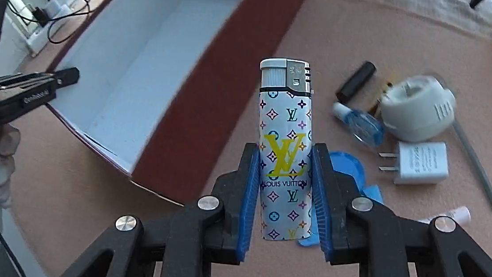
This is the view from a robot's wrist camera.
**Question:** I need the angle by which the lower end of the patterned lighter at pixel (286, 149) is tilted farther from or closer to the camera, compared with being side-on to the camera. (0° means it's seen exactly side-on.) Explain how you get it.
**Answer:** Ends: lower (287, 239); upper (285, 58)
Axis, upper to lower (right, down, forward): [0.00, 1.00, 0.03]
Result: 5 deg farther from the camera.

